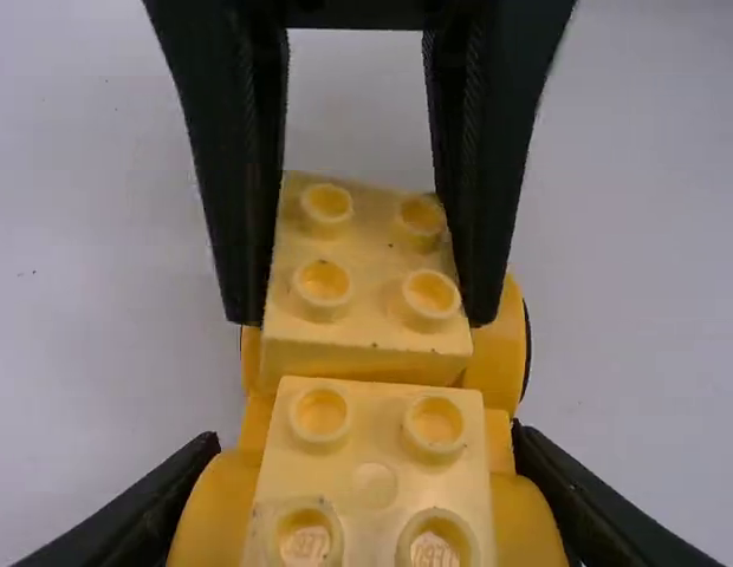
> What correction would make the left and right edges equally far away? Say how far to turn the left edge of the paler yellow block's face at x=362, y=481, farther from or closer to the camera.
Turn it farther from the camera by 3 degrees
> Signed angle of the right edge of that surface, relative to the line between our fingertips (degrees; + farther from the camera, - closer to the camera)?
3
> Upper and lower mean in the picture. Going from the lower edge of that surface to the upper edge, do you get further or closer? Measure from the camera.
Further
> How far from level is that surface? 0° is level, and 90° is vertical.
2 degrees
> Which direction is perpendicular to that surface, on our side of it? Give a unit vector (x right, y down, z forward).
(0.05, -0.61, -0.79)
